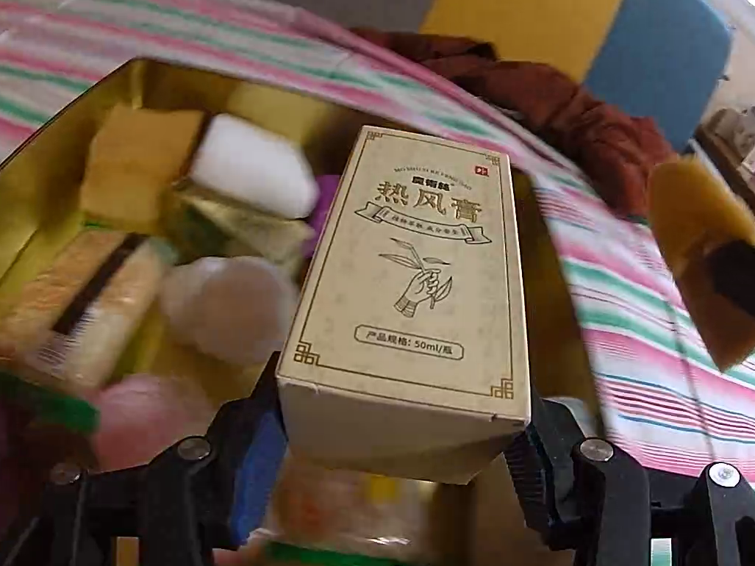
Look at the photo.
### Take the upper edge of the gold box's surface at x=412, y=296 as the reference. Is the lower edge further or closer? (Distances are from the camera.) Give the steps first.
Normal (right, down, forward): x=0.12, y=-0.63, z=-0.77
Result: Closer.

